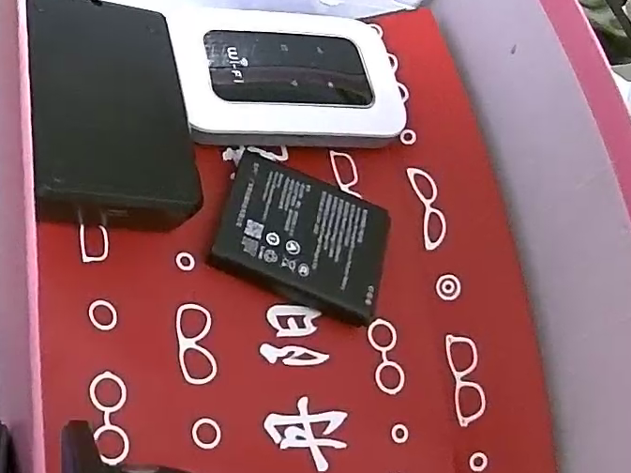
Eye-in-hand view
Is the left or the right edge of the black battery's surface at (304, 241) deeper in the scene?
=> Right
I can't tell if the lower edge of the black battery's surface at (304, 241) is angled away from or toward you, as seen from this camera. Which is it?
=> Toward
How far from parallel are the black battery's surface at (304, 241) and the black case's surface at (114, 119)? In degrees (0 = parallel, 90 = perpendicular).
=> 12°
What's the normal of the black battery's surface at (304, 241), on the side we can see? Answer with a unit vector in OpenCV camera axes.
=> x=0.40, y=-0.44, z=-0.80
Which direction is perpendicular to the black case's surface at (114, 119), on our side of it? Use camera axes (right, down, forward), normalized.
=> x=0.59, y=-0.40, z=-0.71
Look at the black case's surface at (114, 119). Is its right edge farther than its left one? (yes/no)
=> Yes
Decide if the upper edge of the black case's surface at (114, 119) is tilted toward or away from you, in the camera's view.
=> Away
